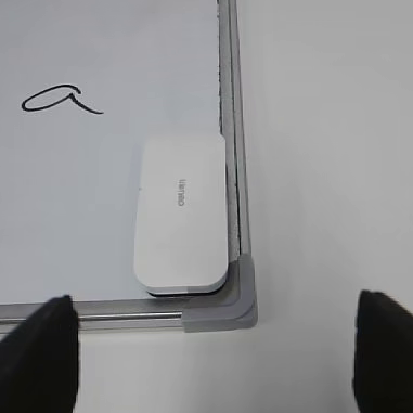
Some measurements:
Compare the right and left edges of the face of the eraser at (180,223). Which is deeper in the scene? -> the left edge
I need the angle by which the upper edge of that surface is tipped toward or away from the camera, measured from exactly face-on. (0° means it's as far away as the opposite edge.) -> away from the camera by 33 degrees
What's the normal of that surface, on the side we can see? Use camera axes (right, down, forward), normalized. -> [-0.09, -0.57, -0.82]
